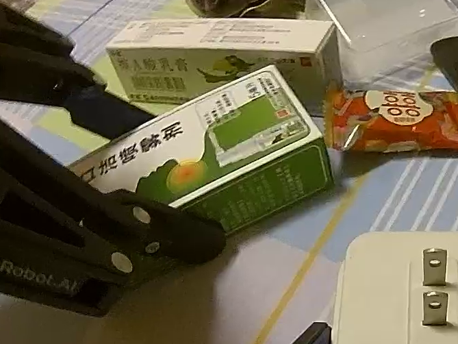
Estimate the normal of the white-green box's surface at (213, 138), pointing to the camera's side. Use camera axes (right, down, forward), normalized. x=-0.29, y=-0.62, z=-0.73
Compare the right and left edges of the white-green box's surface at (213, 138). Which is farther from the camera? left
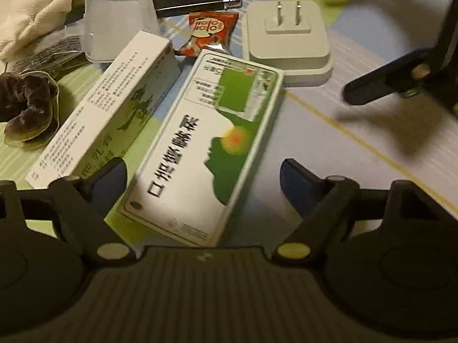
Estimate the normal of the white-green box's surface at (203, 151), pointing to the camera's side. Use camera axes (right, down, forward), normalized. x=-0.02, y=-0.29, z=-0.96
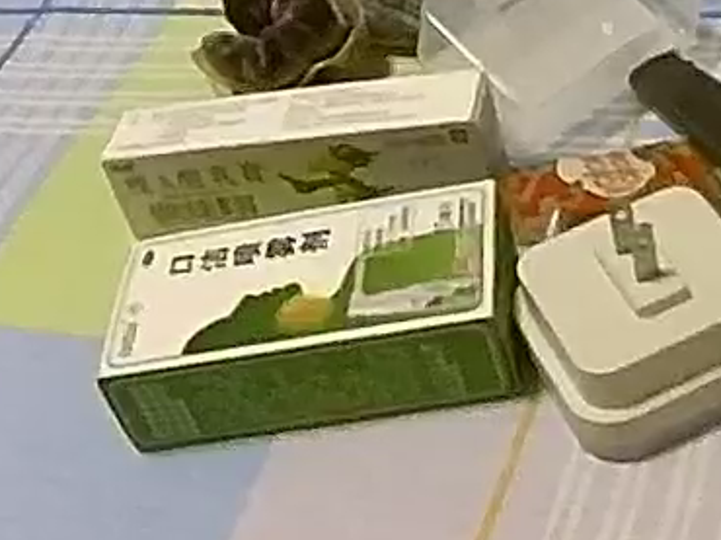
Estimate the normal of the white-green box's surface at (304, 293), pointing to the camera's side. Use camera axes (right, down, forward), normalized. x=-0.28, y=-0.70, z=-0.65
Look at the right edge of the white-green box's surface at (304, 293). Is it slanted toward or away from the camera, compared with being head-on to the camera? toward
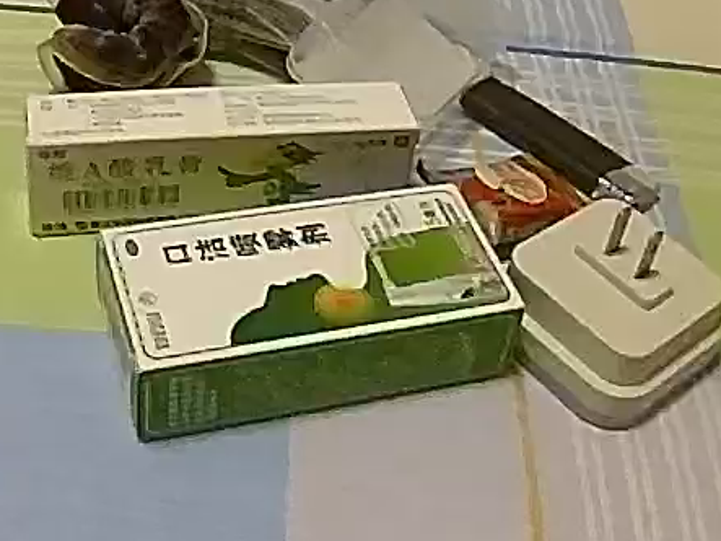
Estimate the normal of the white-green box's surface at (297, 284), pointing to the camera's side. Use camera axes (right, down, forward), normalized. x=0.15, y=-0.68, z=-0.71
